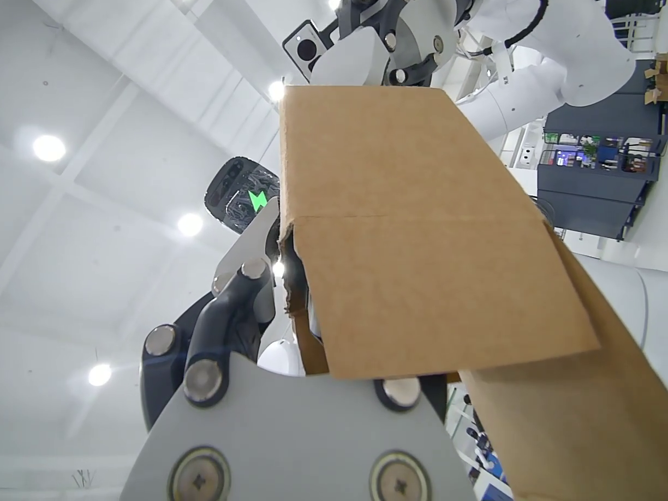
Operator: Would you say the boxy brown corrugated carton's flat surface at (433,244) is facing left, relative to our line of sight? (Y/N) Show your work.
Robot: Normal (right, down, forward): (0.10, -0.43, -0.90)
Result: N
